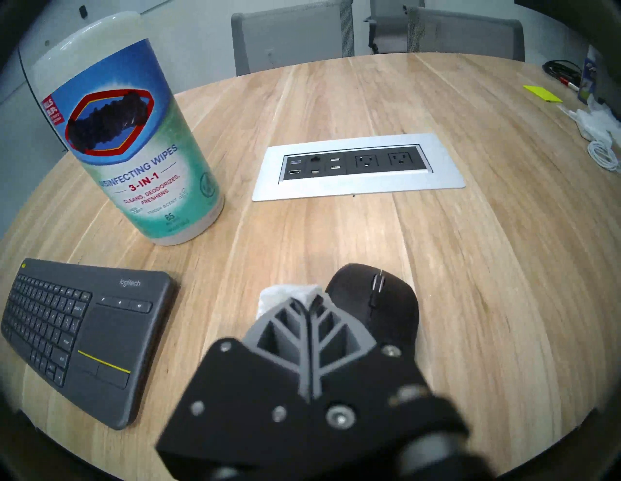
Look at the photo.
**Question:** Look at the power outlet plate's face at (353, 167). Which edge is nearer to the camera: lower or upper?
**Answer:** Lower

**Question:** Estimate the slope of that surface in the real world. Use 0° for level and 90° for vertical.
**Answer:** 0°

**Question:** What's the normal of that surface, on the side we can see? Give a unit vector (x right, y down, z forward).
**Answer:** (-0.14, -0.61, -0.78)

